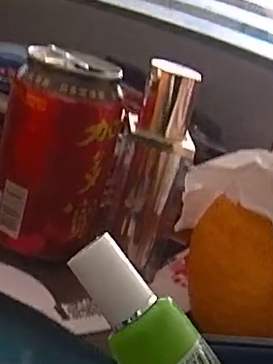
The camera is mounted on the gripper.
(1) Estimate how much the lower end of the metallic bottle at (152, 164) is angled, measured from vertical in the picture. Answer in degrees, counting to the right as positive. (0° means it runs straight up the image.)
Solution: -15
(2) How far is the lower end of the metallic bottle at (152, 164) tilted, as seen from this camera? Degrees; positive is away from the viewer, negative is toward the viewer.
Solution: 13
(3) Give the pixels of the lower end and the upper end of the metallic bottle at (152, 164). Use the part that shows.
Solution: (123, 265) and (176, 62)
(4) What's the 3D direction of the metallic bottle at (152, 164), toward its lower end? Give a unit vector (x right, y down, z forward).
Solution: (-0.27, 0.93, 0.25)
